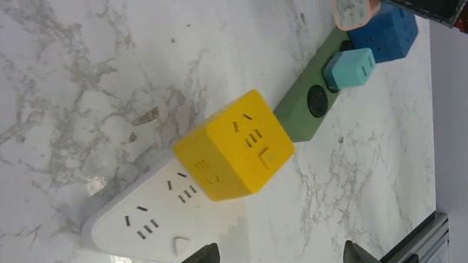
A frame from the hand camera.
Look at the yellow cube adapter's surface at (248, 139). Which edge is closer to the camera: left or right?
left

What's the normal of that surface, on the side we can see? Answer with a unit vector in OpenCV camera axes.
x=0.52, y=-0.26, z=-0.82

